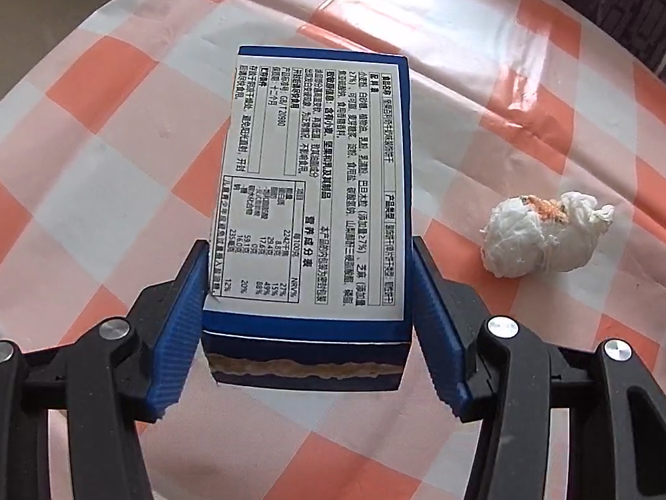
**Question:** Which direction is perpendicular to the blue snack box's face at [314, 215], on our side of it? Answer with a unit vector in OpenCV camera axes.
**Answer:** (0.04, -0.15, -0.99)

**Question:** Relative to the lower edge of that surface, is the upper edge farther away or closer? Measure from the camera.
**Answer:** farther away

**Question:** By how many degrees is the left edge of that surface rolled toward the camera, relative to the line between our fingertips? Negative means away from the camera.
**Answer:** -2

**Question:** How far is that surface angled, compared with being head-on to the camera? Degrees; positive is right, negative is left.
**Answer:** 0

